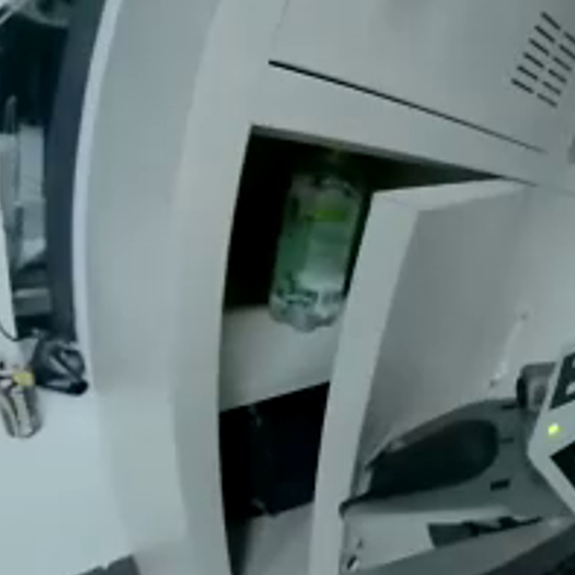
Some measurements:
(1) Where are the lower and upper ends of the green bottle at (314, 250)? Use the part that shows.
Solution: (298, 331) and (333, 169)
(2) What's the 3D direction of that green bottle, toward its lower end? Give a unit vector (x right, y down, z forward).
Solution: (-0.16, 0.92, 0.37)
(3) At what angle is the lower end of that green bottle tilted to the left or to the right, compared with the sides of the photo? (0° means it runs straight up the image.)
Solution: left by 12°
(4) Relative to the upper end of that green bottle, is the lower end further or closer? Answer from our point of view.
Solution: further
